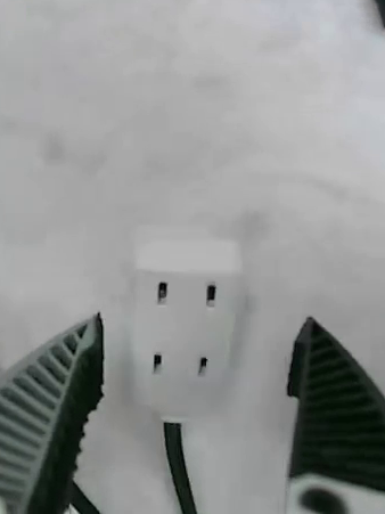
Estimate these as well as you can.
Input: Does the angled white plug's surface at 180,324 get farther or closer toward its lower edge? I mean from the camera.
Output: farther
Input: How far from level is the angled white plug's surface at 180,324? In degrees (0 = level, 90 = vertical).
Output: 0°
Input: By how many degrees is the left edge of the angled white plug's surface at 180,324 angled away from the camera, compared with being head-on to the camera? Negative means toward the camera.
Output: -2
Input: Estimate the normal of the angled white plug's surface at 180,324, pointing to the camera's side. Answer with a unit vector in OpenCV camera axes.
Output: (0.06, 0.41, -0.91)
